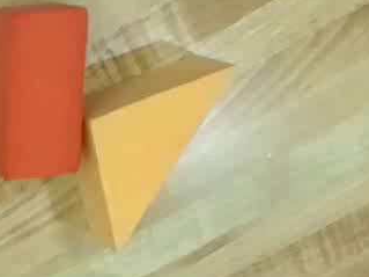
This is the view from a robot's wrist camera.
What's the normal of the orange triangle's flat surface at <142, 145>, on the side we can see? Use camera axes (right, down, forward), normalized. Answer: x=0.50, y=0.23, z=-0.84
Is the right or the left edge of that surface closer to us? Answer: Left
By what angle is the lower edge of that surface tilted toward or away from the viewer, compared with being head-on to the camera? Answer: 15 degrees away
